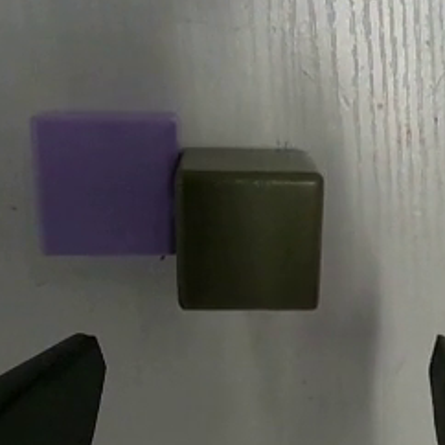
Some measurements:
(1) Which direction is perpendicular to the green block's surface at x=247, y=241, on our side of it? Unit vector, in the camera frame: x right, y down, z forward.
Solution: (0.02, 0.26, -0.97)
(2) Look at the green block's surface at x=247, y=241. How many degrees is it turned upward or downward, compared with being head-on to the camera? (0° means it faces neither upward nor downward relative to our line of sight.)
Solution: 17 degrees downward
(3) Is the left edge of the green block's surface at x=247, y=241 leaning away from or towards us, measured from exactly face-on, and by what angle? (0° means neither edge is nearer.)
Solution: 3 degrees towards us
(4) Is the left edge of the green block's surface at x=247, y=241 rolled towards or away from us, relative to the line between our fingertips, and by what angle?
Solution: 7 degrees towards us
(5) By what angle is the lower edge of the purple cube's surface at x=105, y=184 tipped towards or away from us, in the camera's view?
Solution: 10 degrees away from us
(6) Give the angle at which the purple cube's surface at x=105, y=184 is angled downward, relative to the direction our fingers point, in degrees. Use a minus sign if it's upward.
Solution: -33
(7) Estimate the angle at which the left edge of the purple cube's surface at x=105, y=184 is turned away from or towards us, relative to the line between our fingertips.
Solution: 7 degrees towards us
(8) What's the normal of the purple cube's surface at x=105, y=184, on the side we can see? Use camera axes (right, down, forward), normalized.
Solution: (0.03, 0.23, -0.97)
